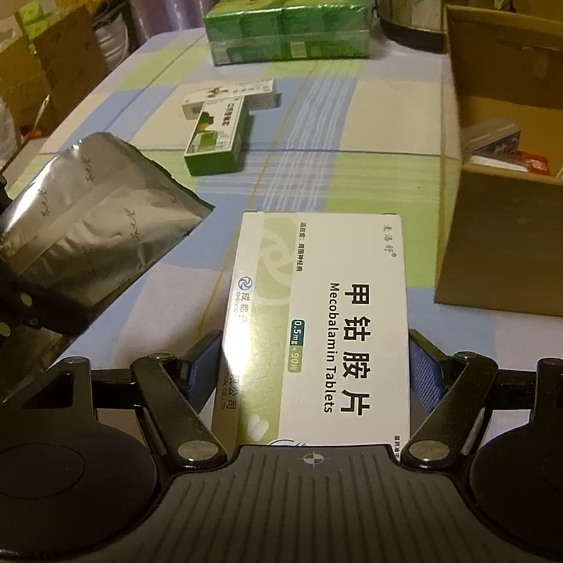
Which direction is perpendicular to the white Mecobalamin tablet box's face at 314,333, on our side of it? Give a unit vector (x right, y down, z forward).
x=-0.15, y=-0.43, z=-0.89
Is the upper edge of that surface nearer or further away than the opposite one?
further away
